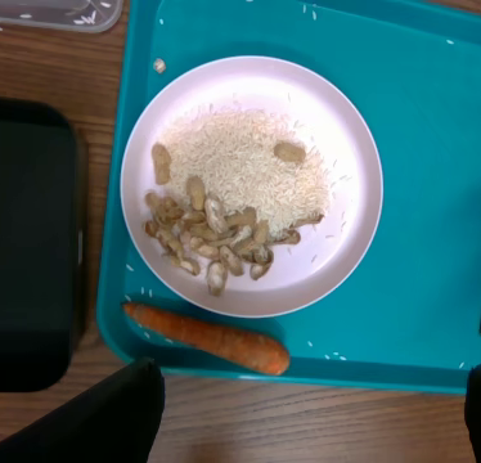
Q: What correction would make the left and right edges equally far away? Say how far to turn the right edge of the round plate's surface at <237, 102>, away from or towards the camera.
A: 0 degrees.
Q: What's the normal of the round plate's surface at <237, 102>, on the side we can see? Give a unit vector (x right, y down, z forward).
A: [0.01, 0.12, -0.99]
